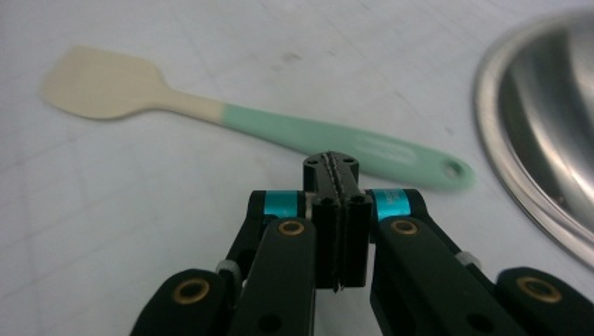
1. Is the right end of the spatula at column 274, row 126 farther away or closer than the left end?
closer
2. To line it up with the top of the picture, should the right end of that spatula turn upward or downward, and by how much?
turn it 15° up
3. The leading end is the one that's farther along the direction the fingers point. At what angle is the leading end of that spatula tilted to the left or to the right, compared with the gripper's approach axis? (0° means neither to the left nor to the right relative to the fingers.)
72° left
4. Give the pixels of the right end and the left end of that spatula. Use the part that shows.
column 473, row 179 and column 46, row 67
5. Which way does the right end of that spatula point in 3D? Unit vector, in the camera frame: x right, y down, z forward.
x=0.94, y=0.27, z=-0.22
